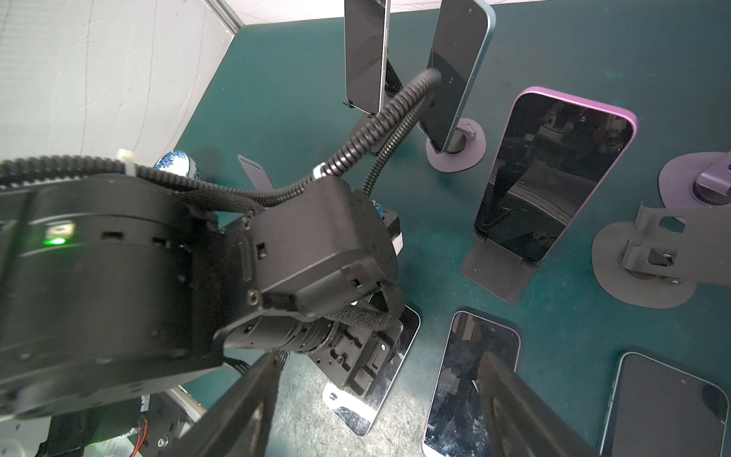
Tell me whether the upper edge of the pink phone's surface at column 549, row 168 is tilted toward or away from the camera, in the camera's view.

Toward the camera

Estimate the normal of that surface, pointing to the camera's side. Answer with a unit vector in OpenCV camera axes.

(-0.68, 0.61, -0.41)

